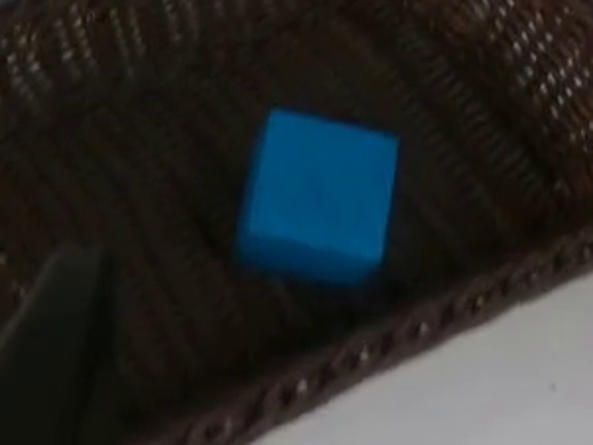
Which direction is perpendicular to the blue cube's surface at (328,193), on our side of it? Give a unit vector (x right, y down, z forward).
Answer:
x=0.16, y=-0.29, z=-0.94
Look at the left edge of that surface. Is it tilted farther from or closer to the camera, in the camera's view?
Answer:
closer
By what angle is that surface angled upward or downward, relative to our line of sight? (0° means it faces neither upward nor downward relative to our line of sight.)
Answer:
up by 18 degrees
